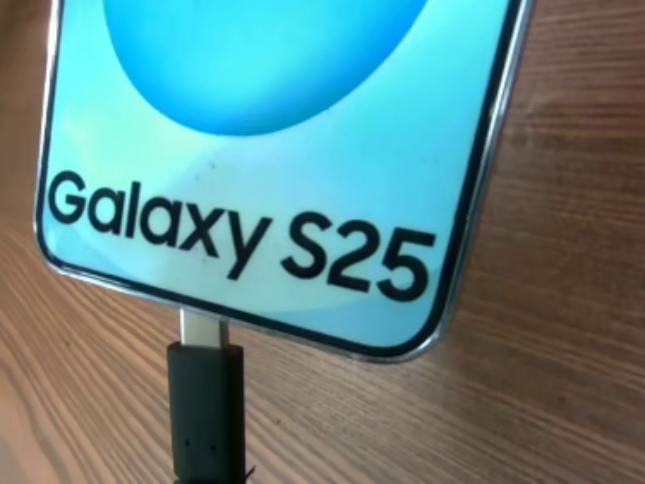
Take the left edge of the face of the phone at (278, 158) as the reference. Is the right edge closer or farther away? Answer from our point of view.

Closer

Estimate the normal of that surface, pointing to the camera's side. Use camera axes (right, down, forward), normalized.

x=-0.30, y=-0.02, z=-0.95

